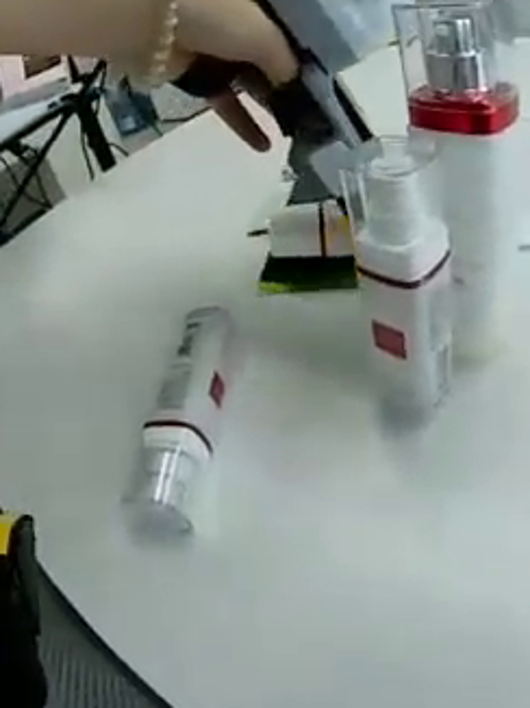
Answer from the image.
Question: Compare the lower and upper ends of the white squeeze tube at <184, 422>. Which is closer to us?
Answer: the lower end

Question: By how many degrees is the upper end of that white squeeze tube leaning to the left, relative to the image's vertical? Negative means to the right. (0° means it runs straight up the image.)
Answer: -16

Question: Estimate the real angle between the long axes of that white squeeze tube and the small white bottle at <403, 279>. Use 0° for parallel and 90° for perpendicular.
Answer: 82°

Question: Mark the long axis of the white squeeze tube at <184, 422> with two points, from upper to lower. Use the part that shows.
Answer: <219, 309> and <153, 535>

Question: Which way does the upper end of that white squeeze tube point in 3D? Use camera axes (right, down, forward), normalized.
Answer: (0.16, -0.76, 0.63)

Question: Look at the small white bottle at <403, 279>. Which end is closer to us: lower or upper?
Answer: the upper end

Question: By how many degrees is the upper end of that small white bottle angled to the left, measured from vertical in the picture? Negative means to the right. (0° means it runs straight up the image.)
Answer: 3

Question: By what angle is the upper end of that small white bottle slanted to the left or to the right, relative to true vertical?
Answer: to the right by 2°

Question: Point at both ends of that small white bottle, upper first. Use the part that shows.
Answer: <391, 139> and <408, 420>

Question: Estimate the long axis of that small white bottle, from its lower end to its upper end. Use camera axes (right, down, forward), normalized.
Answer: (-0.22, -0.74, -0.63)

